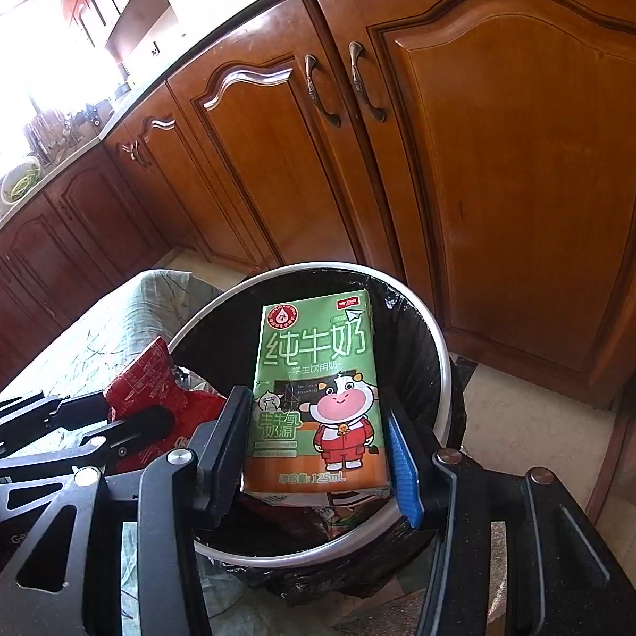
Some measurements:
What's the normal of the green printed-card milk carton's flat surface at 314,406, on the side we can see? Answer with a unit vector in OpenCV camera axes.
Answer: x=-0.23, y=-0.63, z=-0.75
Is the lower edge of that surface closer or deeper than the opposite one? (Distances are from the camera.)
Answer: closer
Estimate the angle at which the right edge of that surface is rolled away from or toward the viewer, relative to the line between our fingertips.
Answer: toward by 15 degrees
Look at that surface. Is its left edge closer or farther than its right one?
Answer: farther
